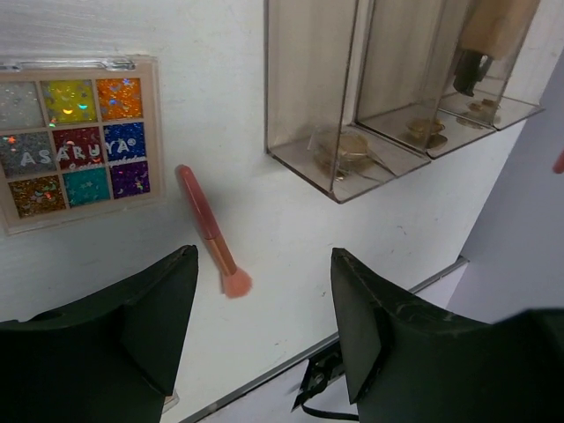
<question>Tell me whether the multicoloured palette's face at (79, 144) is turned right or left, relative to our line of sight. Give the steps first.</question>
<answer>Normal (right, down, forward): x=0.58, y=0.48, z=-0.66
Result: Right.</answer>
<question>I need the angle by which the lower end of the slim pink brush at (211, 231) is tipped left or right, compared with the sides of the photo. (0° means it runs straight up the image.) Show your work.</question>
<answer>Ends: lower (241, 296); upper (181, 164)
Result: 24° right.</answer>
